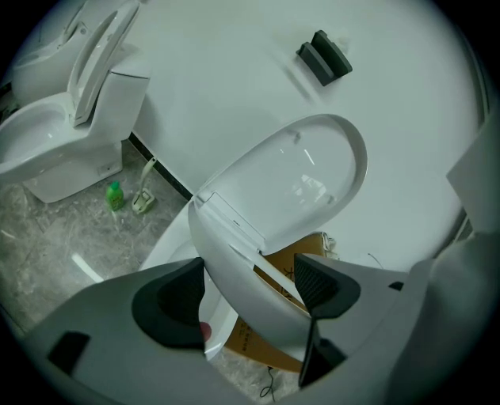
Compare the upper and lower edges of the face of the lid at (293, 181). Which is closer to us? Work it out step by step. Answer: Normal (right, down, forward): [-0.08, 0.53, -0.85]
Result: the upper edge
